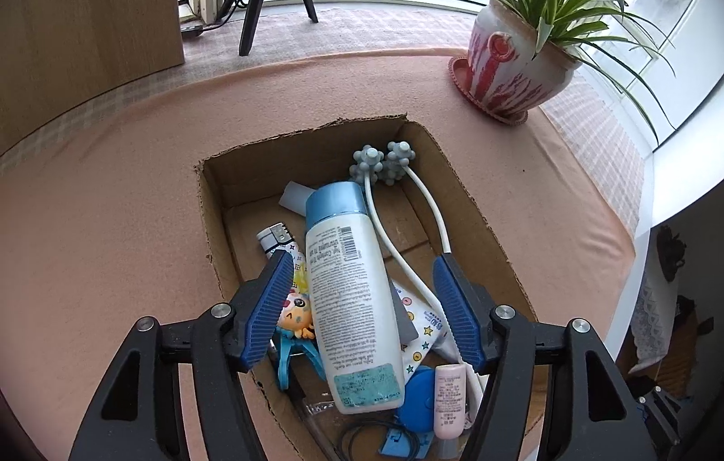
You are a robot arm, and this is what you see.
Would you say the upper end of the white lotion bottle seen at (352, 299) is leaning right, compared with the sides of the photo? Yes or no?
No
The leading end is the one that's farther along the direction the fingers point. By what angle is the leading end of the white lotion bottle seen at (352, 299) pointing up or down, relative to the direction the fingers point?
Up by 39 degrees
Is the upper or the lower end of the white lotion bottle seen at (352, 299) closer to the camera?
The lower end
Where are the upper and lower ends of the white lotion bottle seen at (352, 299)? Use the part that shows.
(335, 182) and (372, 412)
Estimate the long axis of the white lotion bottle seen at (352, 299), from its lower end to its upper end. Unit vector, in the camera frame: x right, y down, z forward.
x=-0.16, y=-0.89, z=0.42
